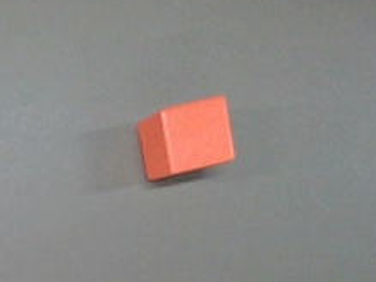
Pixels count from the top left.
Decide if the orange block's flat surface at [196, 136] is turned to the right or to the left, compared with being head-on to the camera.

right

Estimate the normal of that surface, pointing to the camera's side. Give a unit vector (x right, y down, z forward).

x=0.38, y=-0.14, z=-0.91

